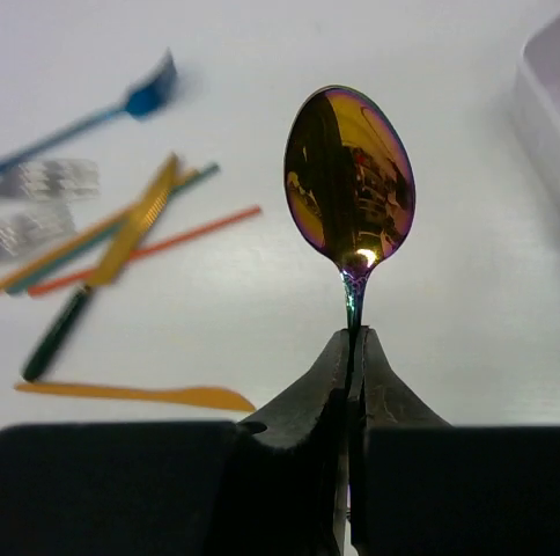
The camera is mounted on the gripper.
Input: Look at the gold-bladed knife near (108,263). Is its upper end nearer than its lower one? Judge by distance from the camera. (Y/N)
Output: Y
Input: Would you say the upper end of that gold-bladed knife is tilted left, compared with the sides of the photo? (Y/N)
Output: N
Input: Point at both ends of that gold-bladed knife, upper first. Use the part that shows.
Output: (183,162) and (24,379)
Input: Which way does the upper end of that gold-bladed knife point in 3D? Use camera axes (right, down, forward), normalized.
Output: x=0.60, y=-0.76, z=-0.24
